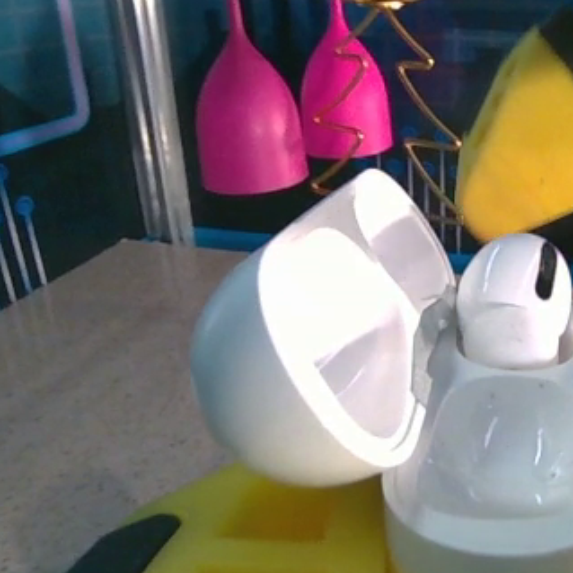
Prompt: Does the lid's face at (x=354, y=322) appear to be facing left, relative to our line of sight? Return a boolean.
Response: False

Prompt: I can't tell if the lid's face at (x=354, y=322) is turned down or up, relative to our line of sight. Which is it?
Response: Up.

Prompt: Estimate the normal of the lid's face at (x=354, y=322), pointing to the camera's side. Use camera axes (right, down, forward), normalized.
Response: x=0.73, y=-0.51, z=-0.45

